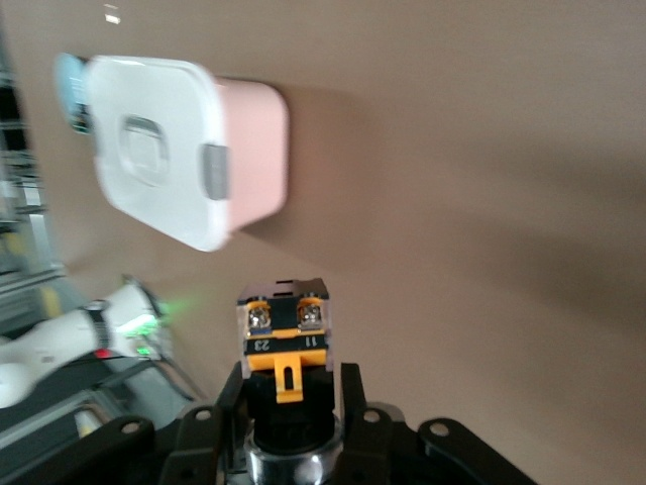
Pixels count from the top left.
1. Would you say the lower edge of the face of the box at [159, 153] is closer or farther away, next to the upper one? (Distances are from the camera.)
Farther away
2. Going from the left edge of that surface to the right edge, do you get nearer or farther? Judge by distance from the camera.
Nearer
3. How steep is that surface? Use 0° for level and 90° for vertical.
1°
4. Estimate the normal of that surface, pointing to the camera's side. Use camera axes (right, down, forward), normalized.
[-0.63, 0.26, -0.73]
